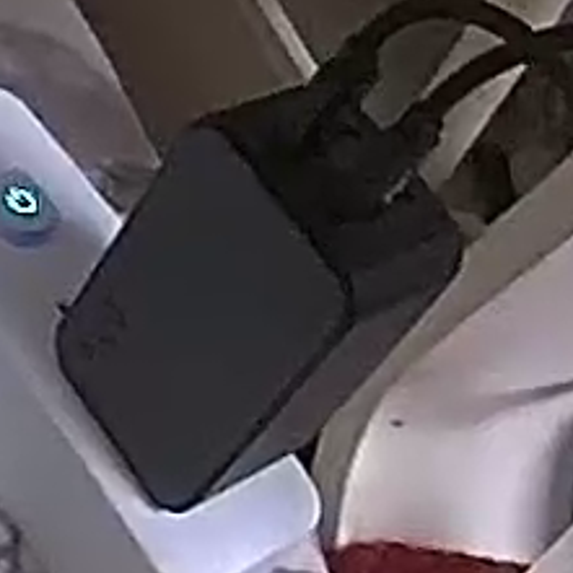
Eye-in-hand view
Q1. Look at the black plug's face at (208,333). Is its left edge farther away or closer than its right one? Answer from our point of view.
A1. farther away

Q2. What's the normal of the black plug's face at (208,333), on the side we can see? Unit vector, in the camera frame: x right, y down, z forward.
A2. (-0.58, 0.28, -0.77)

